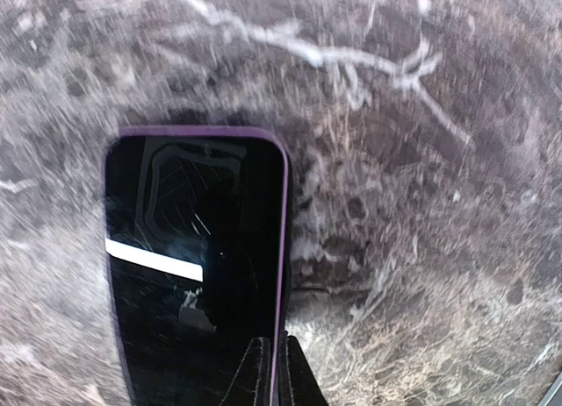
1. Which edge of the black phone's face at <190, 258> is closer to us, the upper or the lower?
upper
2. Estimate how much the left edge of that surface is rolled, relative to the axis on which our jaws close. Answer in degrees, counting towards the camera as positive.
-1
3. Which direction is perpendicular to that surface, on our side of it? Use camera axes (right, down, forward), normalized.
x=0.00, y=0.13, z=-0.99
